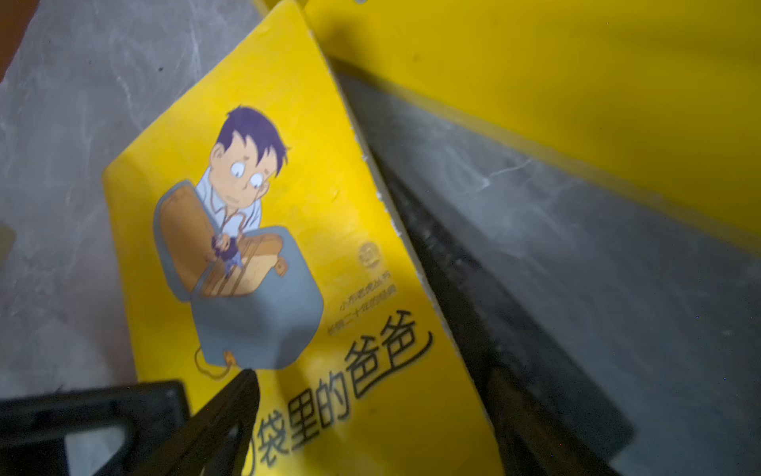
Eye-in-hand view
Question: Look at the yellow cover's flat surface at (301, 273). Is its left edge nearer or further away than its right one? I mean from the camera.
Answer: further away

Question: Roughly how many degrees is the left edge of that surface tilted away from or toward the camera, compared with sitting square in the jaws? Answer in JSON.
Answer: {"direction": "away", "degrees": 18}

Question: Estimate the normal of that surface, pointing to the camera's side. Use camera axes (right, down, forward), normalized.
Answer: [-0.27, -0.10, -0.96]

